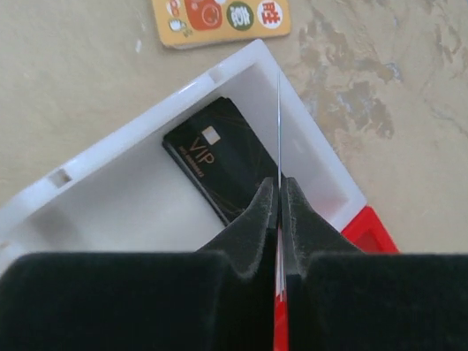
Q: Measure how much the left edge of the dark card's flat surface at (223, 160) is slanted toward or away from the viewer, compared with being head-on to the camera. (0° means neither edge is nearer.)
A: 16° toward the viewer
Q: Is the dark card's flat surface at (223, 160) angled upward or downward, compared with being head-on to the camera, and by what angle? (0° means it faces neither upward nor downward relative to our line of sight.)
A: 2° upward
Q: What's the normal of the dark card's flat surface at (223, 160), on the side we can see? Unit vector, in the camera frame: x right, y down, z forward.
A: (0.29, 0.01, -0.96)
